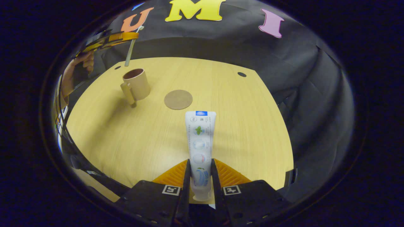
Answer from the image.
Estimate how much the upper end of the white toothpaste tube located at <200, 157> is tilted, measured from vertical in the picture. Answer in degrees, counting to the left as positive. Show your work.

Ends: upper <199, 111>; lower <202, 201>
Result: 2

